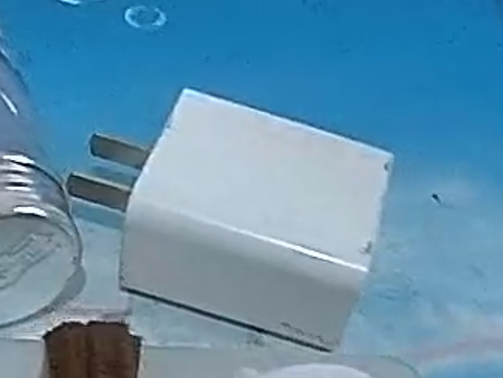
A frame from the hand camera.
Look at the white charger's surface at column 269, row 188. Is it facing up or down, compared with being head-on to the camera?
Up
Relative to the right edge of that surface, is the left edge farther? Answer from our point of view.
No
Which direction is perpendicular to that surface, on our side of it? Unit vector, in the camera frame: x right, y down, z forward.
[0.18, -0.68, -0.71]
